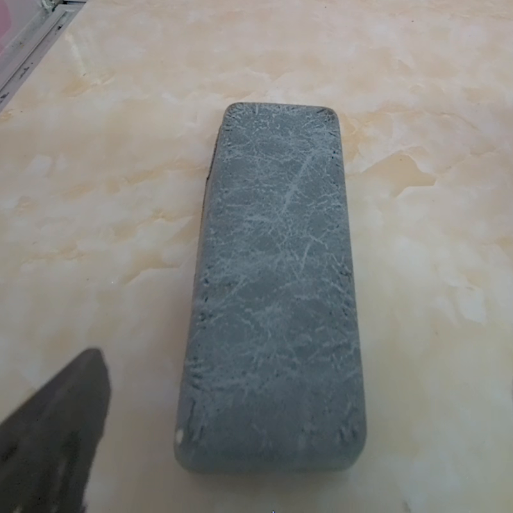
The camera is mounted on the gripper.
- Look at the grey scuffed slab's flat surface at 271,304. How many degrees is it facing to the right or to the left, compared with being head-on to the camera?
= right by 3°
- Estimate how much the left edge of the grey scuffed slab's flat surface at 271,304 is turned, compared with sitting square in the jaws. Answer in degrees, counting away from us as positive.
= -7
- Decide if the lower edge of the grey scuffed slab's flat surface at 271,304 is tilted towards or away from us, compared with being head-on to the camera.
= towards
